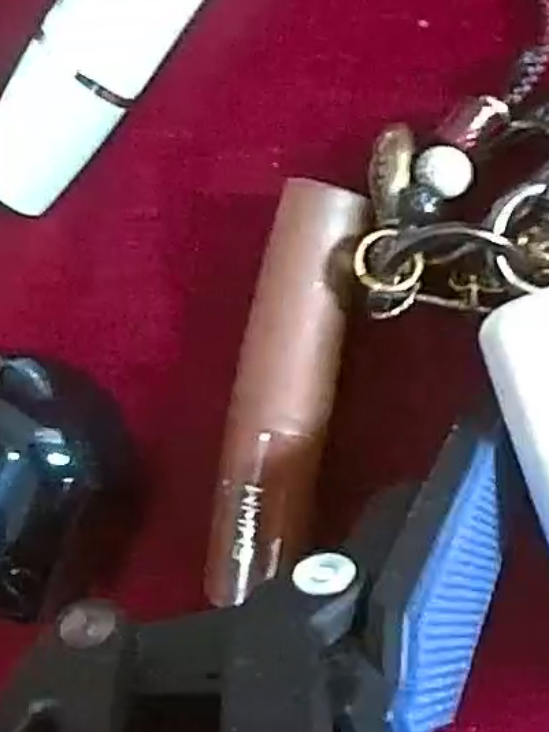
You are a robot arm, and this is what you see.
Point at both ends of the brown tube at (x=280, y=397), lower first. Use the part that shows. (x=249, y=613) and (x=329, y=183)
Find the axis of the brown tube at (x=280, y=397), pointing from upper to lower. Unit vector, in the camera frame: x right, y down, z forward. (-0.22, 0.97, 0.06)
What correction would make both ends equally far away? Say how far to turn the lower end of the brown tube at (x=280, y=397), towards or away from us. Turn it 6° towards us
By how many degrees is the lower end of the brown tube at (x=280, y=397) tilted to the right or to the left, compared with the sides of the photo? 10° to the left
